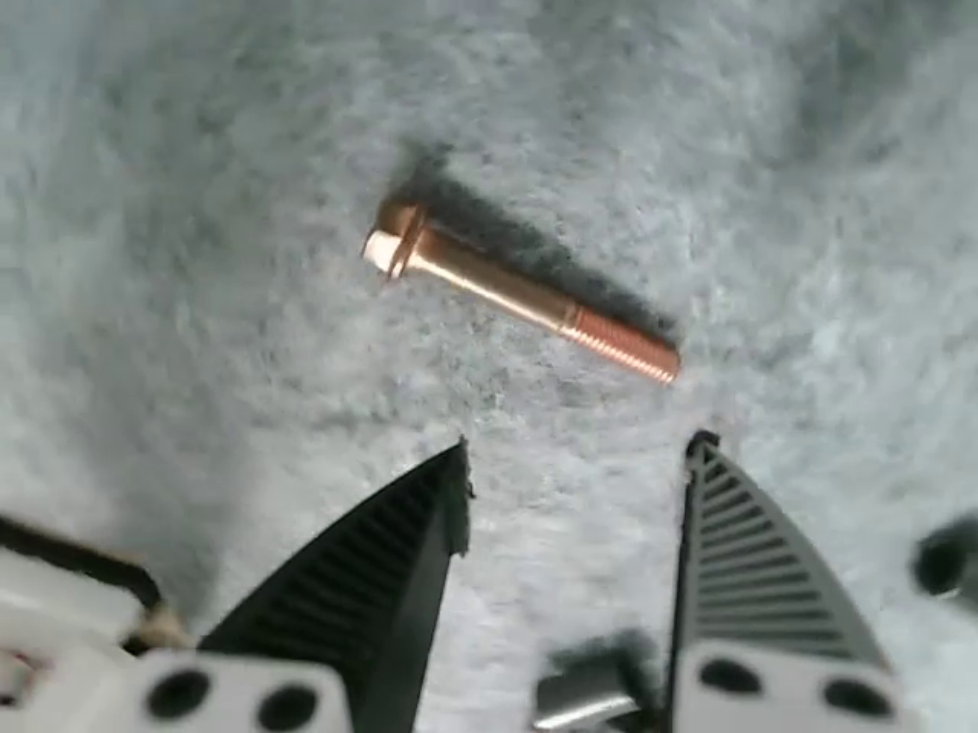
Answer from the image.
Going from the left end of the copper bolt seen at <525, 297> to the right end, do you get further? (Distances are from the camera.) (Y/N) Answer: Y
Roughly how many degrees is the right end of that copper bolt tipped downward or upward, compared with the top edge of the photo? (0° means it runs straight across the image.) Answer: 26 deg downward
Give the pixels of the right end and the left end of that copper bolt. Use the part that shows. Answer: <678, 370> and <373, 224>
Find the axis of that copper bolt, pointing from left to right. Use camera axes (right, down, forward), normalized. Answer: x=0.89, y=0.40, z=0.20
